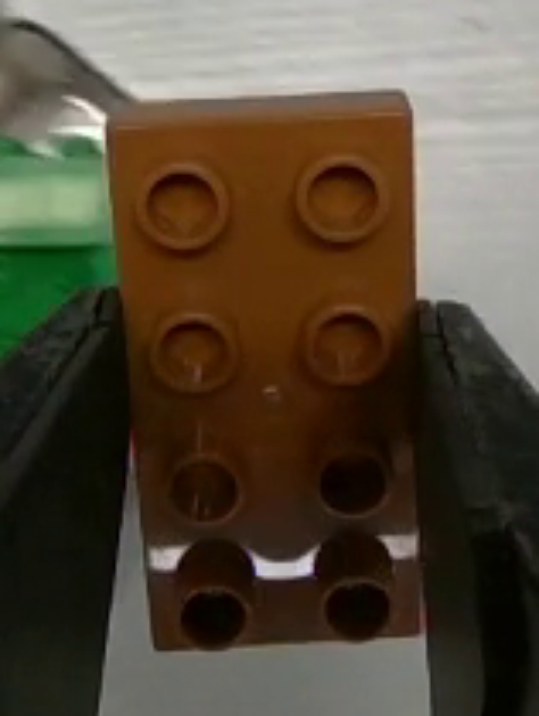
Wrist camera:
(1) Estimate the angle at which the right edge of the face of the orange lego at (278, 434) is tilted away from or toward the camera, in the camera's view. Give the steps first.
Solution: Normal (right, down, forward): [0.00, 0.39, -0.92]
Result: 0°
